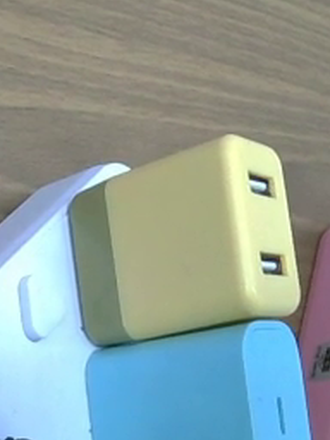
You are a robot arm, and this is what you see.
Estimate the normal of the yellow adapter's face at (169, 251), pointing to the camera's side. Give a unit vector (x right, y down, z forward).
(-0.50, -0.11, -0.86)
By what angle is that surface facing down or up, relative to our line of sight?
Up by 5 deg
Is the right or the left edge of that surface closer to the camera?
The right edge
